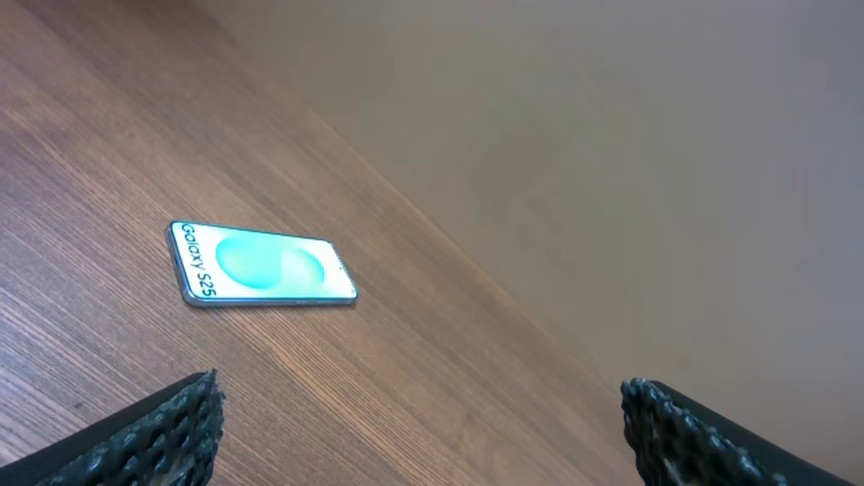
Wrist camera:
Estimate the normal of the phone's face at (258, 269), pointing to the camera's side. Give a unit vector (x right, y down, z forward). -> x=0.65, y=-0.66, z=-0.38
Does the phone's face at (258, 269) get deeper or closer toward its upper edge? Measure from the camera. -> deeper
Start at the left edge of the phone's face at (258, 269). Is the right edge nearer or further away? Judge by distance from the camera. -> further away
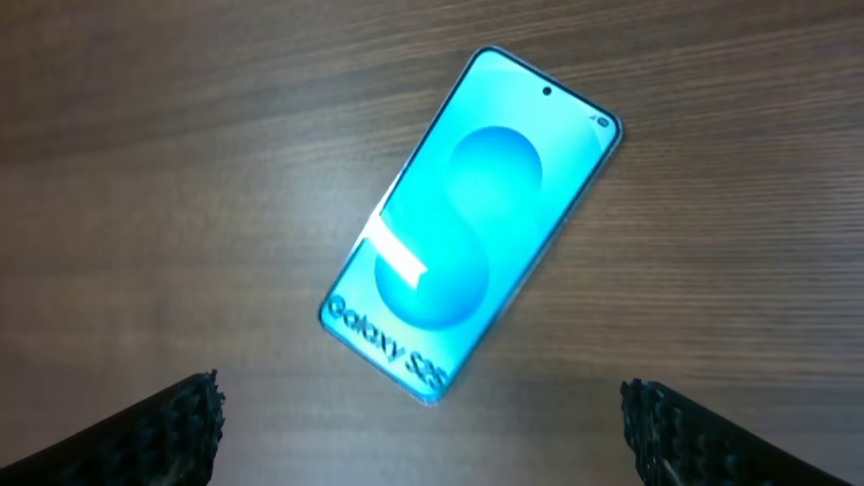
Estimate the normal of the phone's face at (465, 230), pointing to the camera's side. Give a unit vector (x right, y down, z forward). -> x=-0.21, y=0.04, z=-0.98
